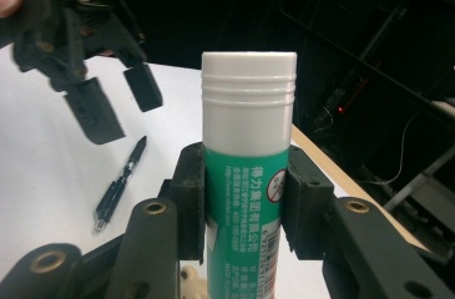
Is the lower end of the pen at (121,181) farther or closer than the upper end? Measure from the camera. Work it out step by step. Ends: lower (93,229); upper (146,137)
Axis, upper to lower (right, down, forward): [-0.07, 0.58, -0.81]
Result: closer
